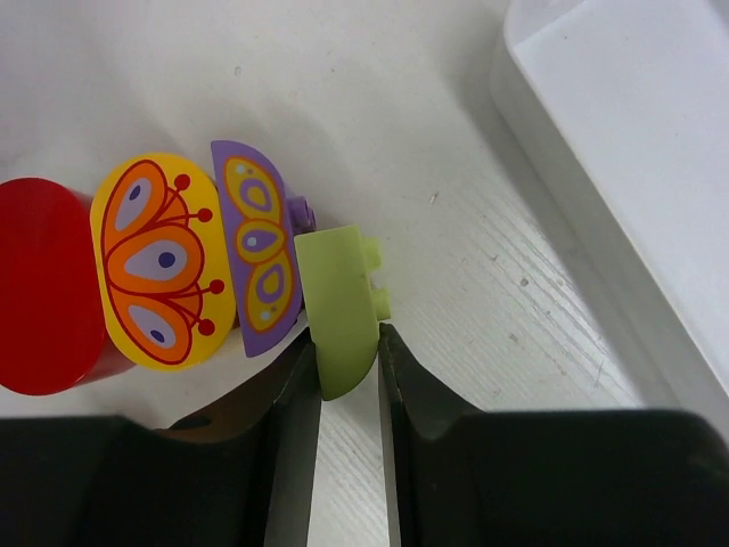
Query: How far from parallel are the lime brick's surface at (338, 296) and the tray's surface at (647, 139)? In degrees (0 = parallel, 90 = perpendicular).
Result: 14 degrees
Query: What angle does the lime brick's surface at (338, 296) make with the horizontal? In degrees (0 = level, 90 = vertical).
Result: 13 degrees
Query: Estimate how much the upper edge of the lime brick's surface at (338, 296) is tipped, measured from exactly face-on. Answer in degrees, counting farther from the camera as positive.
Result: -2
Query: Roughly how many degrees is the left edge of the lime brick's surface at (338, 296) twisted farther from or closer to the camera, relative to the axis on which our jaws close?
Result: closer to the camera by 4 degrees
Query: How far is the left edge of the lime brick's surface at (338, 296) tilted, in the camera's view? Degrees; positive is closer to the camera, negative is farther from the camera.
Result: 0
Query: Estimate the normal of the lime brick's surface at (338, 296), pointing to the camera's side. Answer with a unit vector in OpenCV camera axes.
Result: [0.06, -0.01, -1.00]
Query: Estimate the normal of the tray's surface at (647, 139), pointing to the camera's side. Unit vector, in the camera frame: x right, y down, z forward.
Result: [-0.18, 0.03, -0.98]
